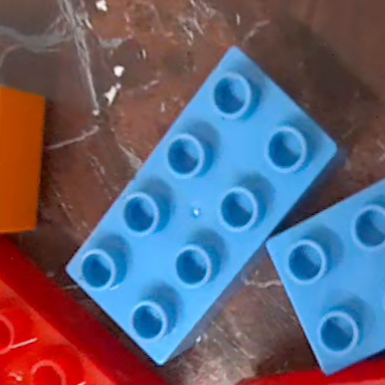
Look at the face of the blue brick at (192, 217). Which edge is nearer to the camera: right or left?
the right edge

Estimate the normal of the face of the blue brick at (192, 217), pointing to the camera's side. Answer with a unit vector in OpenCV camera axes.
[-0.34, 0.02, -0.94]

